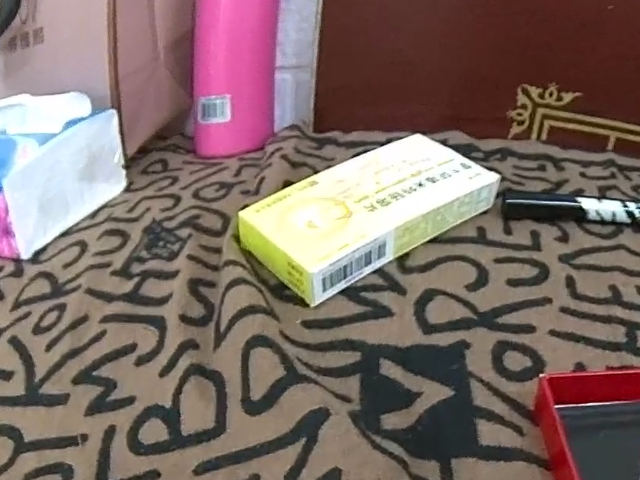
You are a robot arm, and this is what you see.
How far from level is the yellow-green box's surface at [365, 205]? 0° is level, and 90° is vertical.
5°.
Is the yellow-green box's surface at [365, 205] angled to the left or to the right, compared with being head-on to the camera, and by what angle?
1° to the left.
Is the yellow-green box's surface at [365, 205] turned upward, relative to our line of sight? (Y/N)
Y
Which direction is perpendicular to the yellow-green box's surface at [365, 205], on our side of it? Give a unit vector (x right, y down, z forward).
[-0.08, -0.79, -0.60]
